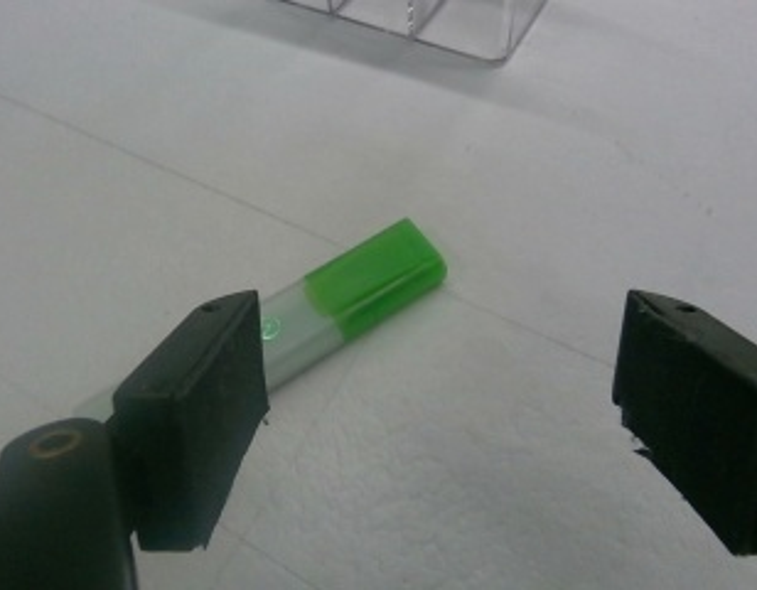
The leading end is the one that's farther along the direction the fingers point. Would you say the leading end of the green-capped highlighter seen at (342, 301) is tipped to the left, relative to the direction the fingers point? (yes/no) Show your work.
Ends: right (432, 243); left (249, 360)
Axis, left to right (right, down, forward): (0.82, -0.53, 0.22)
Fingers: (0.02, -0.30, 0.96)
Result: No
